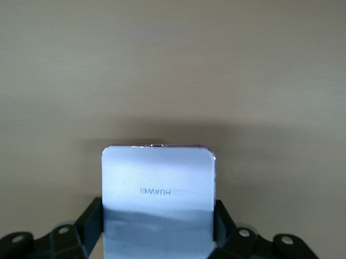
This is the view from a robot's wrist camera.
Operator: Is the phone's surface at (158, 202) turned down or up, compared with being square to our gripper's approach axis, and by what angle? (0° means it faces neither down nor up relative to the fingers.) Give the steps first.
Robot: Normal (right, down, forward): [-0.07, 0.02, -1.00]
Fingers: [0.00, -0.11, 0.99]
Result: Up by 5°.
